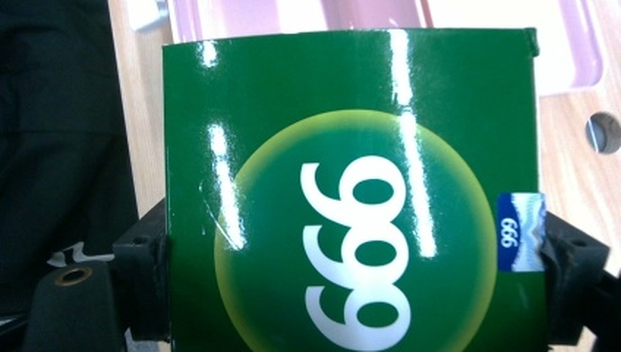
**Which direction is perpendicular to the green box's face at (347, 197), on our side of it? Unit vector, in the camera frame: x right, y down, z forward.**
(-0.02, 0.00, -1.00)

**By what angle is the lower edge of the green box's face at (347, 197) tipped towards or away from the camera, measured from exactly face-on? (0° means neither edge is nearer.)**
away by 4°

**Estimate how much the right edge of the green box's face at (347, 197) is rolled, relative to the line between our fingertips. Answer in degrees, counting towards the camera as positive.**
2

